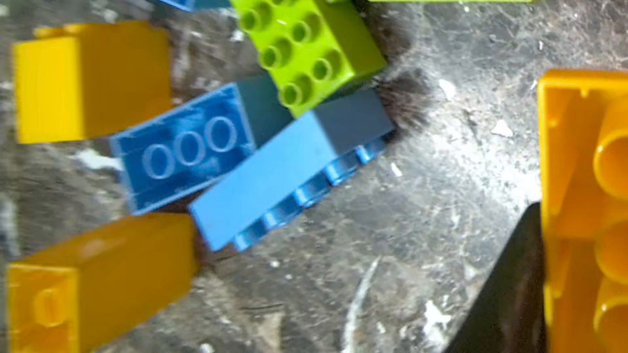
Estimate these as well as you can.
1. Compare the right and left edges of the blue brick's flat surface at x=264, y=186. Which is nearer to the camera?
Right.
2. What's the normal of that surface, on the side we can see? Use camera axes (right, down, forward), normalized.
(-0.66, 0.33, -0.68)
